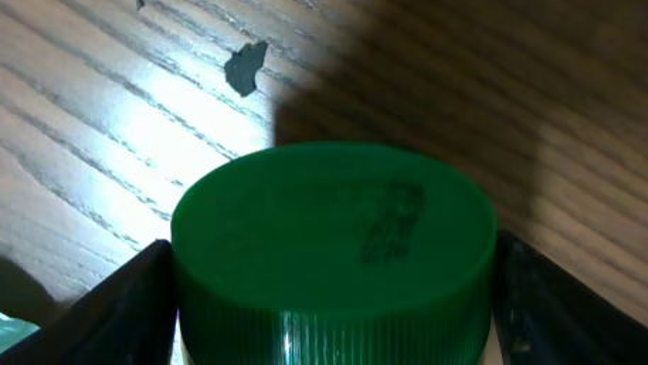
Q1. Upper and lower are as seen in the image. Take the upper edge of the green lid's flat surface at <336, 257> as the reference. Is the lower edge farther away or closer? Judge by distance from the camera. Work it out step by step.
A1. Normal (right, down, forward): x=-0.01, y=-0.79, z=-0.61
Result: Closer.

